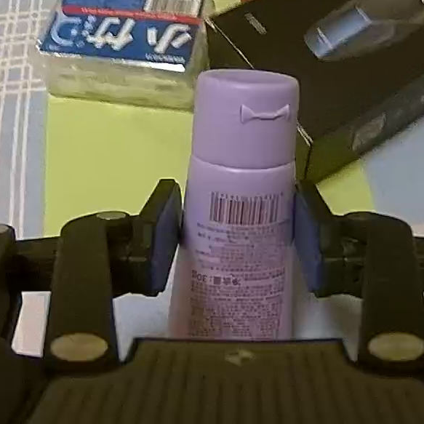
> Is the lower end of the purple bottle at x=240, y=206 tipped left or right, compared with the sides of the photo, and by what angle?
3 degrees left.
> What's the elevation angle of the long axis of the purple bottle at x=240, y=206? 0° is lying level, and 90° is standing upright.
37 degrees.
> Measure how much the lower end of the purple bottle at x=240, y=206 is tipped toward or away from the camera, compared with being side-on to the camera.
16 degrees away.
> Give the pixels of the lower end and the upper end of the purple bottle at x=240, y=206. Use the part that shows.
x=233, y=342 and x=246, y=70
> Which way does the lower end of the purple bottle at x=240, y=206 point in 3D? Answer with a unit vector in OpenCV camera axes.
(-0.04, 0.96, 0.27)
